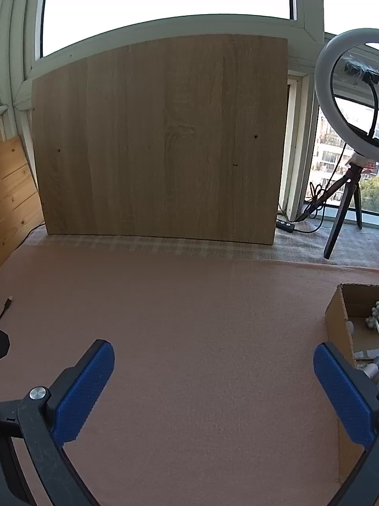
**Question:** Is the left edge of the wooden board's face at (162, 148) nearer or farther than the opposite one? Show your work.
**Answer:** Normal (right, down, forward): [-0.22, 0.49, -0.84]
Result: farther

